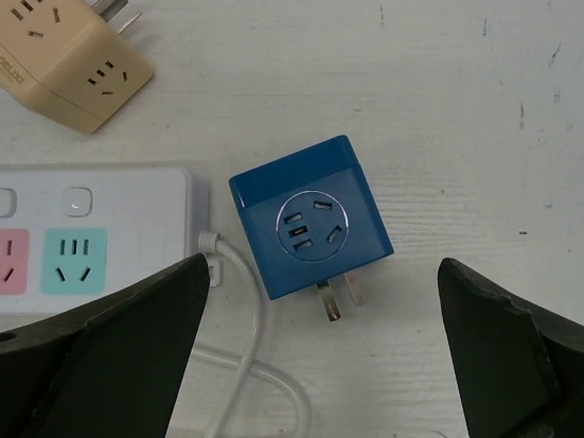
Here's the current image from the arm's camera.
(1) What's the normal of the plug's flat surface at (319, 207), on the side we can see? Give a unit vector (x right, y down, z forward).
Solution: (-0.14, -0.11, -0.98)
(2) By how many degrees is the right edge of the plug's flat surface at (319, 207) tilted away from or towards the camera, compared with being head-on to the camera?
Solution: 4 degrees towards
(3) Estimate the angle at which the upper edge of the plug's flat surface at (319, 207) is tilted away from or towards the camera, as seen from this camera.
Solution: 8 degrees away
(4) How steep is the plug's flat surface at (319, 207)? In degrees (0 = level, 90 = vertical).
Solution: 0 degrees
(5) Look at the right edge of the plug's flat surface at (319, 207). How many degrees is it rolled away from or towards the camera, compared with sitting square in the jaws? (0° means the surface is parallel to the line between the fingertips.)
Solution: 2 degrees towards
